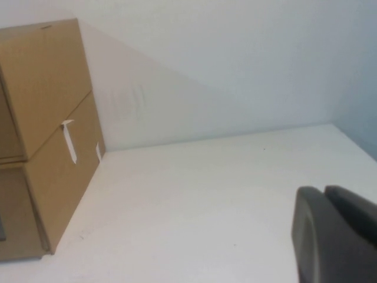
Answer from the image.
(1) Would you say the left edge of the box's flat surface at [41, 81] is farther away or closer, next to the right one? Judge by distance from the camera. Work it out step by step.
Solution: Normal (right, down, forward): x=1.00, y=-0.07, z=-0.02
Result: closer
